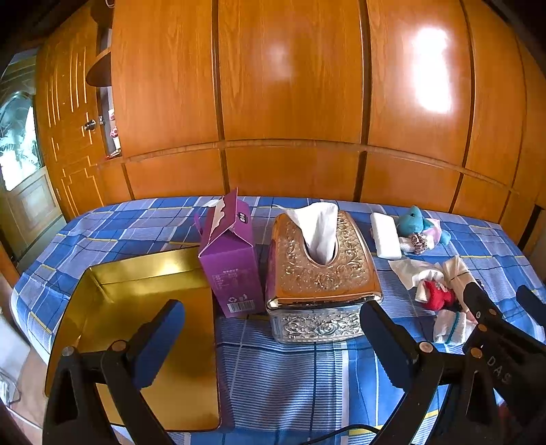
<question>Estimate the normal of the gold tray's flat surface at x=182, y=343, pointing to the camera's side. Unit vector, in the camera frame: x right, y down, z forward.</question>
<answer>(-0.05, -0.84, -0.54)</answer>
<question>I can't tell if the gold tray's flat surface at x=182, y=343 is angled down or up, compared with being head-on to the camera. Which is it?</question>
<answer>up</answer>
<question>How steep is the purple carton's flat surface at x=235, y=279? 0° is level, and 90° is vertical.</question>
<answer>87 degrees</answer>
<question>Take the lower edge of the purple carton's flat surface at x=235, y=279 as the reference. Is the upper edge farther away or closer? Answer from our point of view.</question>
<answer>closer</answer>
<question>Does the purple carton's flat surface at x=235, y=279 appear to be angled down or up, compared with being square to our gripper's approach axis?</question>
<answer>down</answer>
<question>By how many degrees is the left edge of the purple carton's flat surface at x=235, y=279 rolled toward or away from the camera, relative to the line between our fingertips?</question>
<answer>toward the camera by 10 degrees</answer>
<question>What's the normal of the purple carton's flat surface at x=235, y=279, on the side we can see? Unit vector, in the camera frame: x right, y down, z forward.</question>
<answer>(0.19, 0.48, -0.85)</answer>
